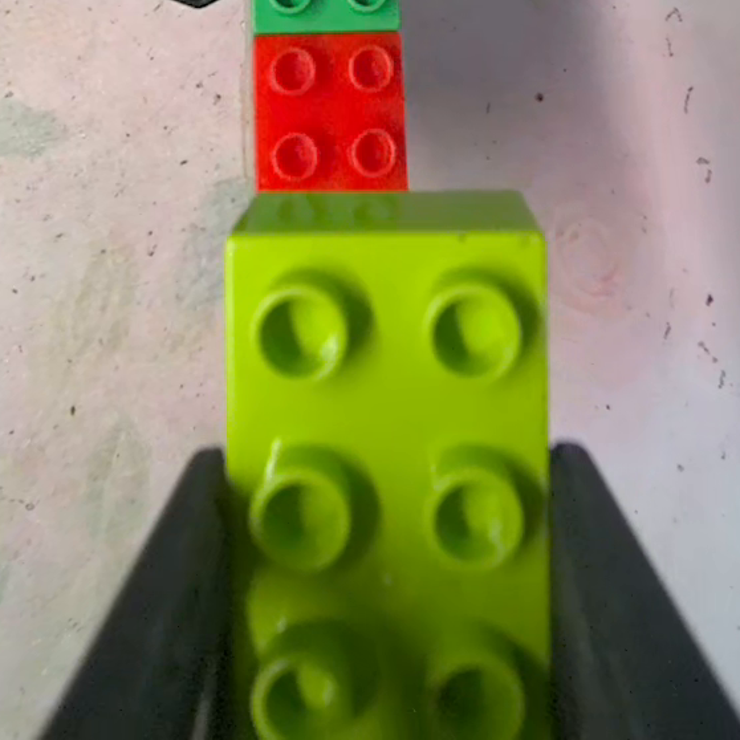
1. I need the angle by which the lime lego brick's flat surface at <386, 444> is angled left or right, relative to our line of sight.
right by 2°
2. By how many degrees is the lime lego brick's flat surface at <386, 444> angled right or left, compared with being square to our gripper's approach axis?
right by 1°
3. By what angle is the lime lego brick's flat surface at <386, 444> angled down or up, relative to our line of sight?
down by 22°
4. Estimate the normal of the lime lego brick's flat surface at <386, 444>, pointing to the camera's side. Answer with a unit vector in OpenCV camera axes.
(0.02, 0.32, -0.95)
